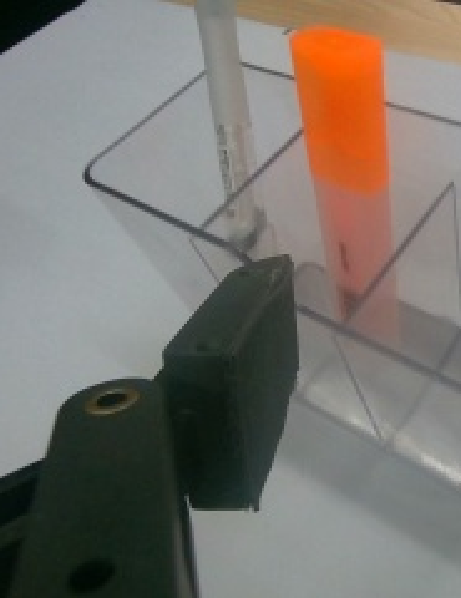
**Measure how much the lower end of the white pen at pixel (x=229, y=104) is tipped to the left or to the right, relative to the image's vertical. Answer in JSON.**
{"direction": "right", "degrees": 8}

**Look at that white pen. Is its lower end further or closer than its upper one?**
Further.

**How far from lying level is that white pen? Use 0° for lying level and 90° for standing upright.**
67°.

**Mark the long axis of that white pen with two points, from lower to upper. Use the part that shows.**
(x=242, y=197) and (x=214, y=1)

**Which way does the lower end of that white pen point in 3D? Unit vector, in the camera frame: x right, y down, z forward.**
[0.14, 0.84, 0.53]

